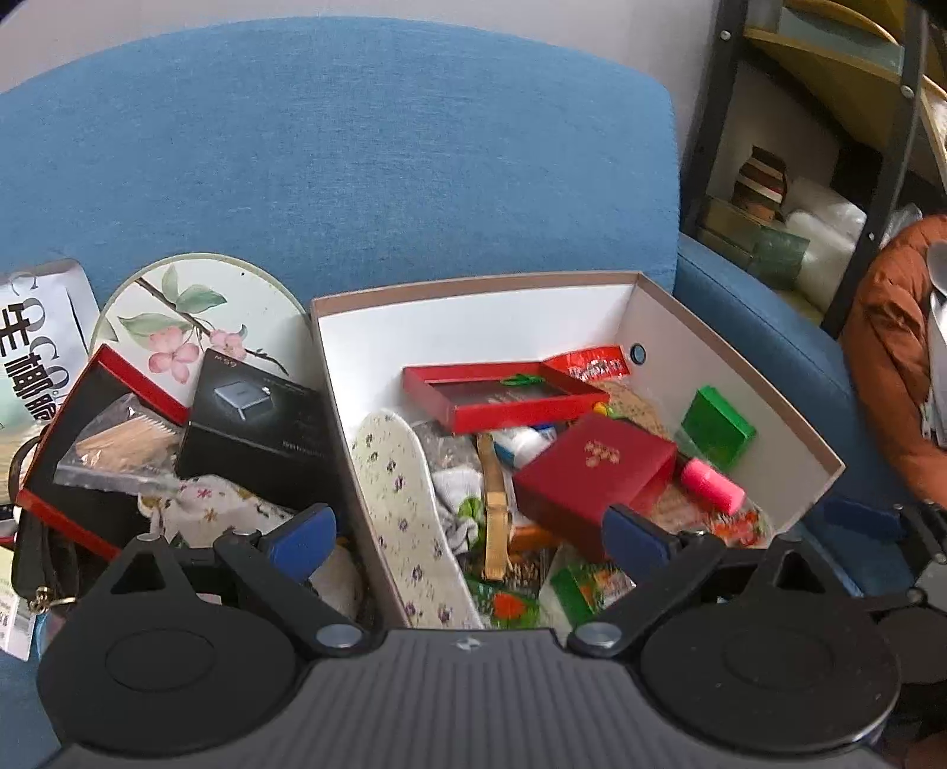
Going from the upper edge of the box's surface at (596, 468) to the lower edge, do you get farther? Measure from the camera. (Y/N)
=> N
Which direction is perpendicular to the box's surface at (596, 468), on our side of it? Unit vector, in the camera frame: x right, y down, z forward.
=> [-0.22, -0.81, -0.55]
